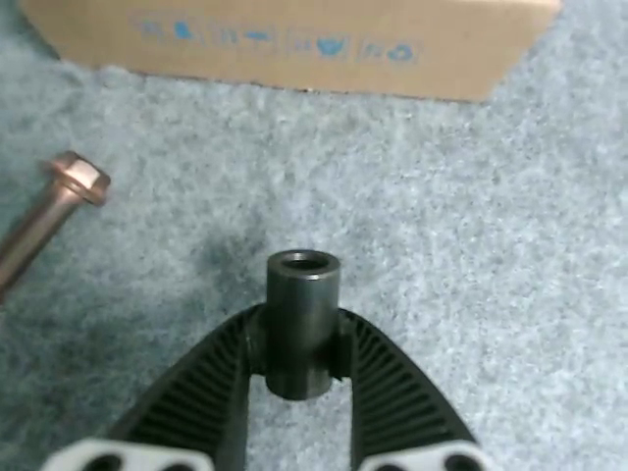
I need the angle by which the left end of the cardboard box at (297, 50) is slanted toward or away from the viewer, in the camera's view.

4 deg away from the viewer.

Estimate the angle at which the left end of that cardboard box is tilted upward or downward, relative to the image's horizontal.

2 deg upward.

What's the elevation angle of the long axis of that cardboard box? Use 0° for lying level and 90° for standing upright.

3 deg.

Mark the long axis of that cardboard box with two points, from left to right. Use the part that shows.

(26, 39) and (549, 61)

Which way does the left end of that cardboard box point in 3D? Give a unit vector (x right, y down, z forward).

x=-1.00, y=-0.04, z=0.01

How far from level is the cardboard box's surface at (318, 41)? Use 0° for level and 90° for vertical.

89 deg.

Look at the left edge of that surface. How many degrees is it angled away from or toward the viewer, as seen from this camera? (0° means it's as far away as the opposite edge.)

4 deg away from the viewer.

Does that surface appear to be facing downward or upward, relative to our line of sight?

Downward.

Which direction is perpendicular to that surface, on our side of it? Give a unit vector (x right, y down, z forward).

x=-0.04, y=0.97, z=-0.24

